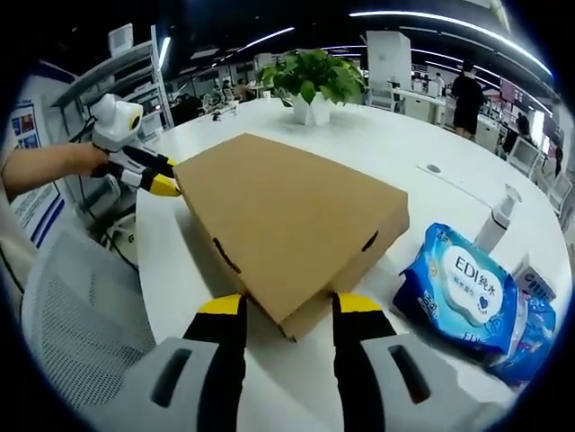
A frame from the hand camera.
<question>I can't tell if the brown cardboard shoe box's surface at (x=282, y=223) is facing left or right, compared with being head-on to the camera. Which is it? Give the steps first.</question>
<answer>Normal (right, down, forward): x=-0.13, y=-0.73, z=-0.67
Result: Left</answer>
